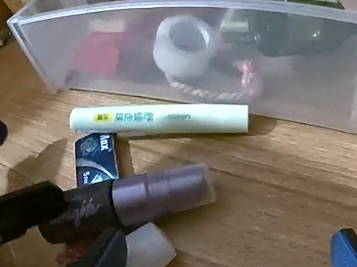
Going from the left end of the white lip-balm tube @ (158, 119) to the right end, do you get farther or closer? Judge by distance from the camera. Closer
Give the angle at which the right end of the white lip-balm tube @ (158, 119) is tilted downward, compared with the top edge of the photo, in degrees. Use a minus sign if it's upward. -1
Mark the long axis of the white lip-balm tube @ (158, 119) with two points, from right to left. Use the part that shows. (248, 119) and (69, 123)
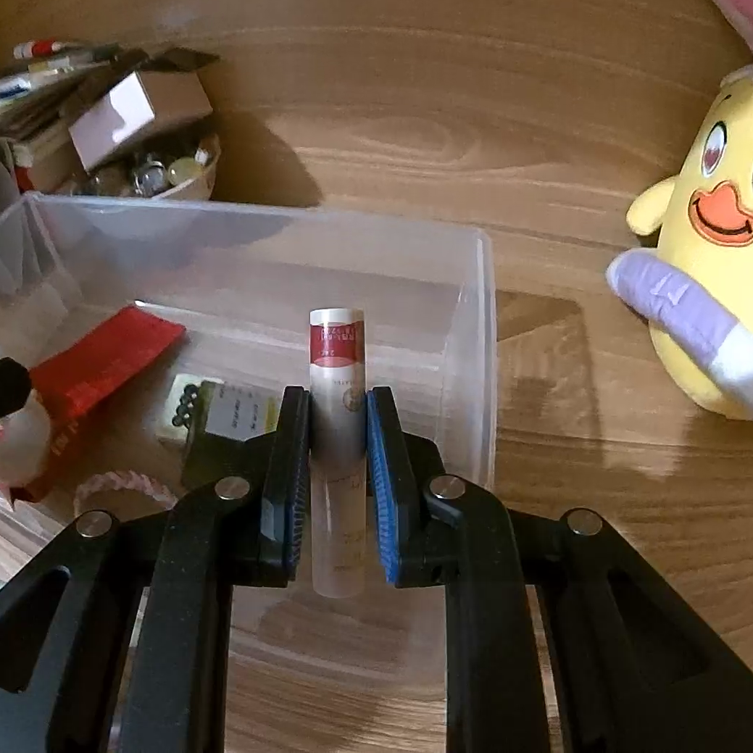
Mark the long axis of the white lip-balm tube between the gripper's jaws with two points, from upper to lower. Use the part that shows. (335, 308) and (341, 597)
